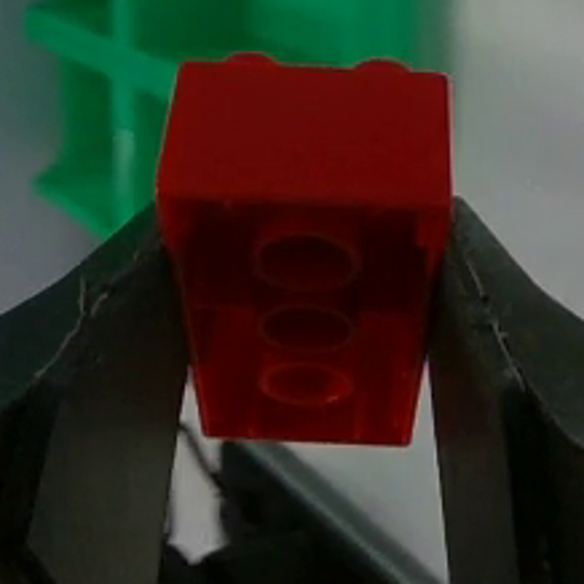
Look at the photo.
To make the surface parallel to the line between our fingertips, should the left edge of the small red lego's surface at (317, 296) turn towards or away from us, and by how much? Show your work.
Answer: Normal (right, down, forward): [-0.07, 0.80, -0.59]
Line between the fingertips: [1.00, 0.01, -0.06]
Result: turn it towards us by 1 degree
